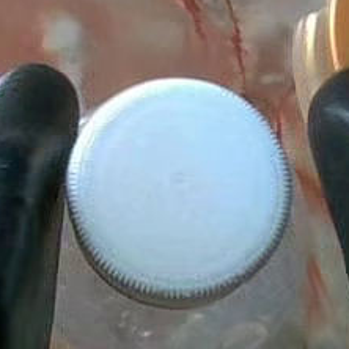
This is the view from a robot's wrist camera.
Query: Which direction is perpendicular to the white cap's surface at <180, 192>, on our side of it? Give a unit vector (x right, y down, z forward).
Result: [0.03, -0.31, -0.95]
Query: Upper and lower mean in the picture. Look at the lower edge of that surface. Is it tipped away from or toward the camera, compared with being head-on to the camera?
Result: toward
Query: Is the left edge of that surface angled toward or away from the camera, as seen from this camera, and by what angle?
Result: 2 deg toward
